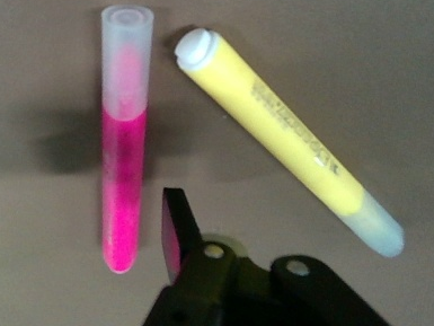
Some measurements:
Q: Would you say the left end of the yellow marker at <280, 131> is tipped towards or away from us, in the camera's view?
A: towards us
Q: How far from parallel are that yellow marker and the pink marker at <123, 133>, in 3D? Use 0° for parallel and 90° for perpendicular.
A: 46°
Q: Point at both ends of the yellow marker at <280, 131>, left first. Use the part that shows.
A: <183, 35> and <402, 252>
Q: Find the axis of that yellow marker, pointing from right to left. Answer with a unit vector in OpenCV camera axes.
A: [-0.58, -0.50, -0.64]
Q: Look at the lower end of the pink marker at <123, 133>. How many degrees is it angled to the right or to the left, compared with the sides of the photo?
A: 3° to the left
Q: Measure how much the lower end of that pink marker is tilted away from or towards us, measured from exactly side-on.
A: 48° away from us
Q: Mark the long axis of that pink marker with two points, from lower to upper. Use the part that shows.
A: <116, 273> and <129, 5>
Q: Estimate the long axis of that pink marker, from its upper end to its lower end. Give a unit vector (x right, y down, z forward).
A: [-0.17, 0.68, 0.71]
